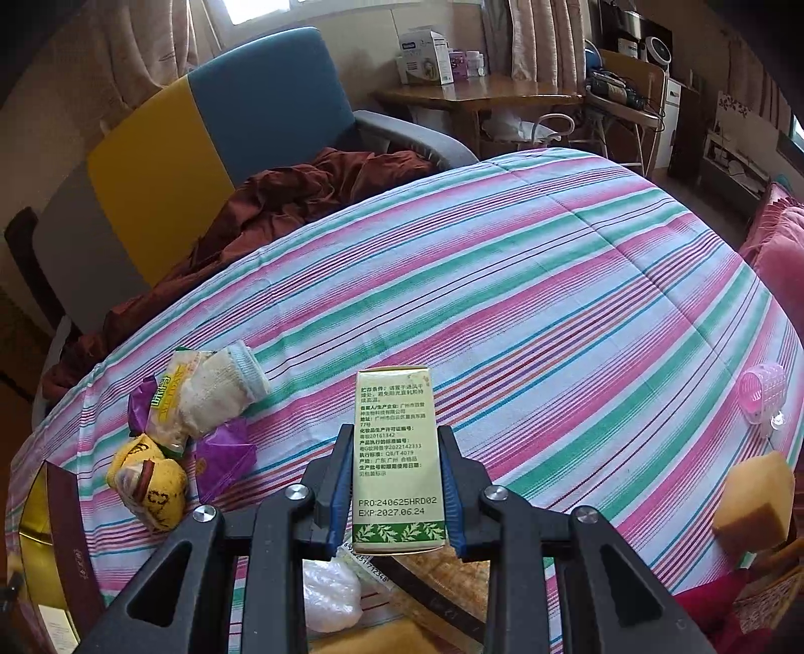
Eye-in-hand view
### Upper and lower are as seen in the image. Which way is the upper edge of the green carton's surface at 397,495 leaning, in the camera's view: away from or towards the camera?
Away

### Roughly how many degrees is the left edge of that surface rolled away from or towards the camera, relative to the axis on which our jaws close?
Away by 6 degrees

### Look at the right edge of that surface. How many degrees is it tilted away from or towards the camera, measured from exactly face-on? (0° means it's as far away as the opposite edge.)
Towards by 5 degrees

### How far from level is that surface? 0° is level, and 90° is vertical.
7 degrees

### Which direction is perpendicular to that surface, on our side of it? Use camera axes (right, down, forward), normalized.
[-0.08, -0.66, -0.74]

